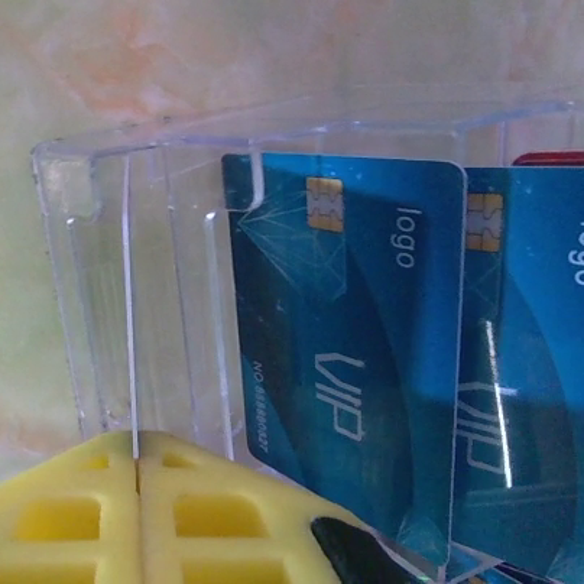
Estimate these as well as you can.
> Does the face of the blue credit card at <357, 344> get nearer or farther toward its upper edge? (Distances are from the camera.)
nearer
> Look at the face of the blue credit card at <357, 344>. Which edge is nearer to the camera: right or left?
the right edge
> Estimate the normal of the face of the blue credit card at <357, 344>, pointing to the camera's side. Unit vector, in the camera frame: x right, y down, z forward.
(-0.60, 0.33, -0.73)
